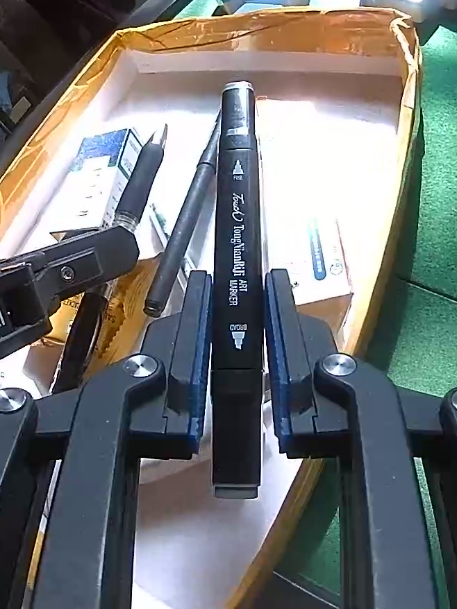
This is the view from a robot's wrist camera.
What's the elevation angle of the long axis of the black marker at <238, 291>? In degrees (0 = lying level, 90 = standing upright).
0 degrees
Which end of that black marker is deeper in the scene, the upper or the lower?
upper
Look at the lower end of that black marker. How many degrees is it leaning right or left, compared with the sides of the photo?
1 degree left
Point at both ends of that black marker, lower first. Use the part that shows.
<234, 498> and <240, 82>
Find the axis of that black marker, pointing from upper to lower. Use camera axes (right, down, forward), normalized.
x=-0.02, y=0.92, z=-0.38
